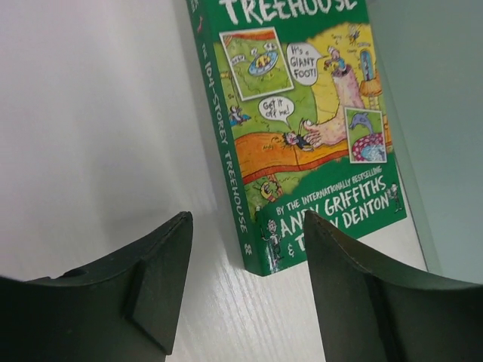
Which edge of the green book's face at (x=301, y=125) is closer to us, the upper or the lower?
Lower.
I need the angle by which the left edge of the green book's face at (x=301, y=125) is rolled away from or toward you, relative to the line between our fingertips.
Toward by 28°.
